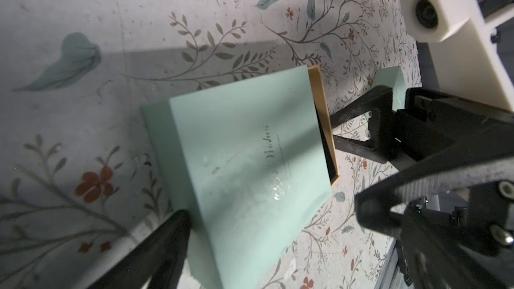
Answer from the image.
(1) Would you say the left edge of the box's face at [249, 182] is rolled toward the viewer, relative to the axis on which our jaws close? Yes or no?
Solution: yes
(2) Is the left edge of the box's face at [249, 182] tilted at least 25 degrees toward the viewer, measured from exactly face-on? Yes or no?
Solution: yes
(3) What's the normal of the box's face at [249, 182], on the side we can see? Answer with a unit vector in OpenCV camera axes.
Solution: x=0.62, y=0.04, z=-0.78
